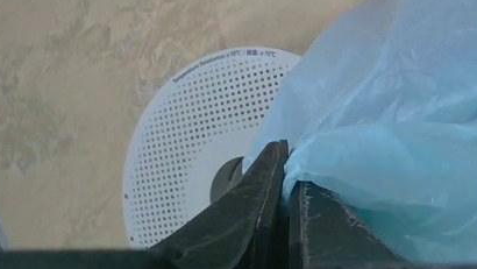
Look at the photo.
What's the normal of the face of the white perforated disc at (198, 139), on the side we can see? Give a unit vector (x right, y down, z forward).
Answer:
(-0.48, 0.04, -0.87)
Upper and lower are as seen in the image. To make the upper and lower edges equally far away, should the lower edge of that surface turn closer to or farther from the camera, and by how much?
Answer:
turn it closer to the camera by 3 degrees
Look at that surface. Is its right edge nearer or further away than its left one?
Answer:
nearer
